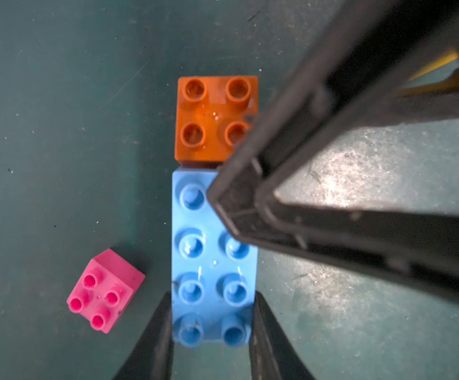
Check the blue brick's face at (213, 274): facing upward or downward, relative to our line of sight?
Down
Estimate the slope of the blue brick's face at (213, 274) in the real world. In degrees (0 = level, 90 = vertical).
5°
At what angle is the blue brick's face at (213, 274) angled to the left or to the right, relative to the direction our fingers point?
1° right
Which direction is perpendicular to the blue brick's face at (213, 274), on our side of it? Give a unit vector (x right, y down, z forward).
(0.09, 0.09, -0.99)
